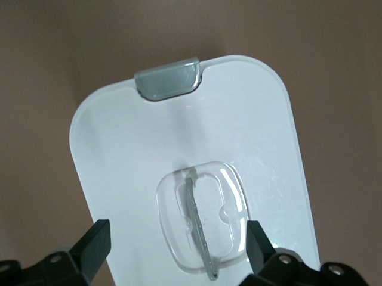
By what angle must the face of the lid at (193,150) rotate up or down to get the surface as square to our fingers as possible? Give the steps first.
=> Normal (right, down, forward): (0.05, 0.18, -0.98)
Fingers: (0.01, -0.08, 1.00)
Result: Turn it 6 degrees up
